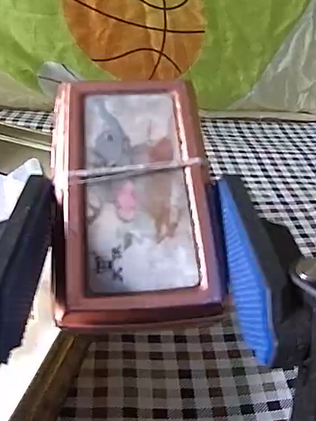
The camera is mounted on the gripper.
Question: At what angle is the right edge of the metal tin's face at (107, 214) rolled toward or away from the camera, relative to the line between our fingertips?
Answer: 4 degrees away from the camera

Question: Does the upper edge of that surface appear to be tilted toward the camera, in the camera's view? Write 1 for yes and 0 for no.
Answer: 0

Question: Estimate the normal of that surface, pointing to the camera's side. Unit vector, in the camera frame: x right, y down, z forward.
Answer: [0.13, -0.34, -0.93]

